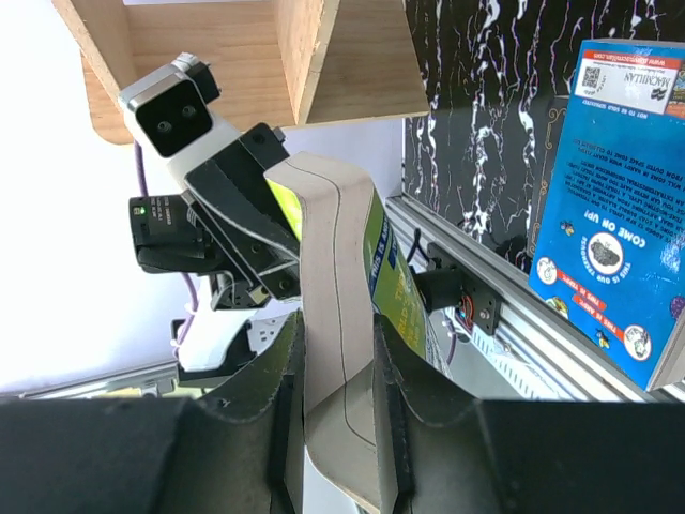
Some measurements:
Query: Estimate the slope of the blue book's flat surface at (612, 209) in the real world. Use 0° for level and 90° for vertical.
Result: 2°
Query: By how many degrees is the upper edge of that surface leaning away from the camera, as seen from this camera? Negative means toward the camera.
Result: -9
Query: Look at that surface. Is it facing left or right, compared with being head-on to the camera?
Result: left
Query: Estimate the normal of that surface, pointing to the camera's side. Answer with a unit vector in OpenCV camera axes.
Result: [-0.97, 0.17, -0.20]
